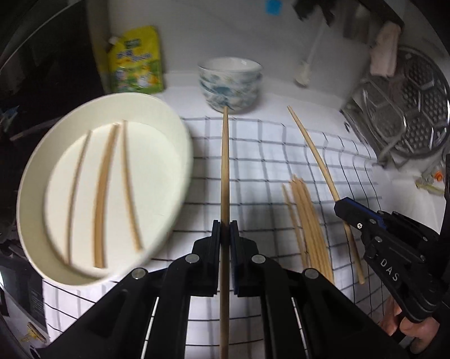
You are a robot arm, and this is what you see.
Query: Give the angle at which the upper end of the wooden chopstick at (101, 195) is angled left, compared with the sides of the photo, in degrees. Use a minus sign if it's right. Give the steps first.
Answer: Ends: upper (116, 123); lower (100, 268)
Result: -6
